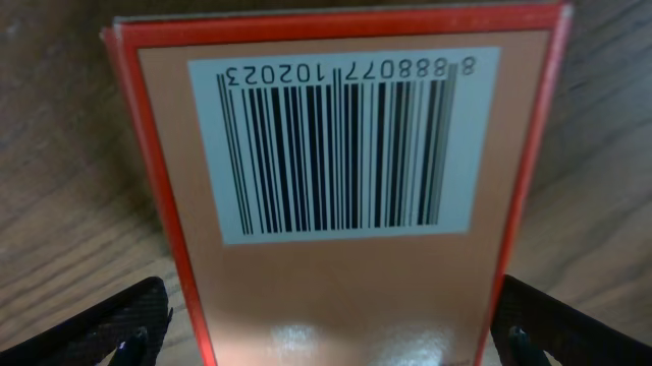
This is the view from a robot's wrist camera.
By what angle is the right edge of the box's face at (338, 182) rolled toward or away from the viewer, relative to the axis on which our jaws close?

Away by 3°

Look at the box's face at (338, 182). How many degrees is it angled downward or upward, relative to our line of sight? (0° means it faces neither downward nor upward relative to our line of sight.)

Down by 25°

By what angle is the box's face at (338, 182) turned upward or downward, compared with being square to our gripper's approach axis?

0°

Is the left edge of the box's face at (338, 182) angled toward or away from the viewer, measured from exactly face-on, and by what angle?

Toward by 6°

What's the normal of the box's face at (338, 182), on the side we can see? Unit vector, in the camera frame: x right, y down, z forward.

x=0.05, y=0.42, z=-0.91

